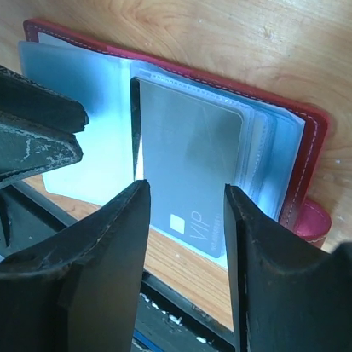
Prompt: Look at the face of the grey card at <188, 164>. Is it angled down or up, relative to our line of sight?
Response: down

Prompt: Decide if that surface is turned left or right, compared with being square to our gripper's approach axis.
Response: left

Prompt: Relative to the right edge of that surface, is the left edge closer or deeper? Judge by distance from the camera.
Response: deeper

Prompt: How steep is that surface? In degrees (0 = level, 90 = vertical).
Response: 3 degrees

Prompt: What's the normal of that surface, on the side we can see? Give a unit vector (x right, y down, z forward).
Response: (-0.51, 0.54, -0.67)

